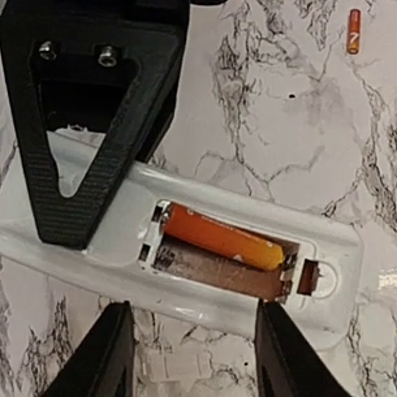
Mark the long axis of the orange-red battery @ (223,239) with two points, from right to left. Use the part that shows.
(282,263) and (165,214)
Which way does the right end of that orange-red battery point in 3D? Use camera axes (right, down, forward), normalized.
x=0.91, y=0.40, z=0.07
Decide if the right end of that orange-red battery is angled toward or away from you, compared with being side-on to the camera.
away from me
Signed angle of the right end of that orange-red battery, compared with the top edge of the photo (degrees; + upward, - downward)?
-23
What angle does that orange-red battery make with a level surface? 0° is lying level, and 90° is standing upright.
32°
